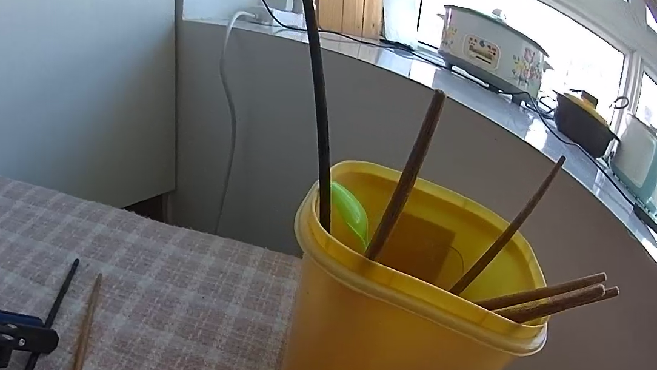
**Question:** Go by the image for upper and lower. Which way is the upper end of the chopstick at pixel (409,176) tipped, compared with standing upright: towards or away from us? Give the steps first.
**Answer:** Ends: upper (441,91); lower (369,259)
Axis, lower to upper (right, down, forward): (0.23, -0.74, -0.63)
Up: (0.26, -0.86, -0.44)
Result: Towards us

